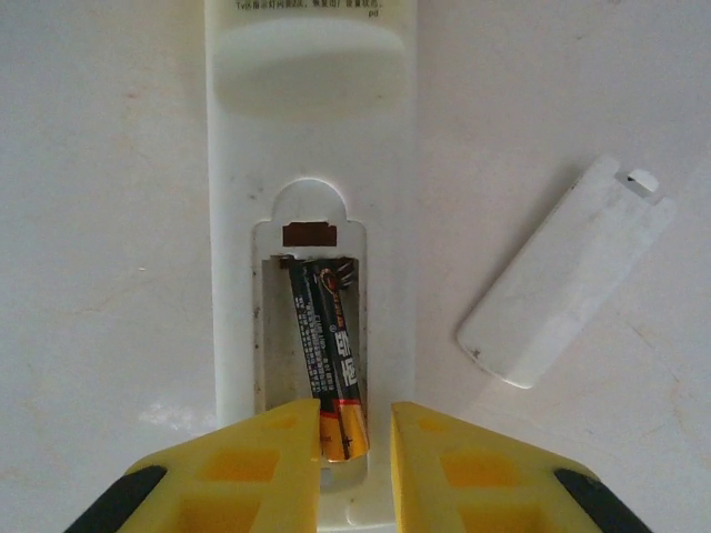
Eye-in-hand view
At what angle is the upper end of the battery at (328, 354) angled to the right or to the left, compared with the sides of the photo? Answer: 11 degrees left.
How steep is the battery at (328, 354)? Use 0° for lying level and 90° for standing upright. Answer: 5 degrees.
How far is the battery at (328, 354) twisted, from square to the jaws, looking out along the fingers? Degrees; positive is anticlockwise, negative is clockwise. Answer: 13
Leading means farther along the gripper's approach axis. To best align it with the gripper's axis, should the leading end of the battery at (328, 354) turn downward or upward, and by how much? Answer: Turn it 63 degrees down.
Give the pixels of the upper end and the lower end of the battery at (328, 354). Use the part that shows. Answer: (309, 256) and (348, 459)
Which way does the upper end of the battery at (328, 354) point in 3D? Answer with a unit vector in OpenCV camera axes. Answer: [-0.19, -0.98, 0.00]
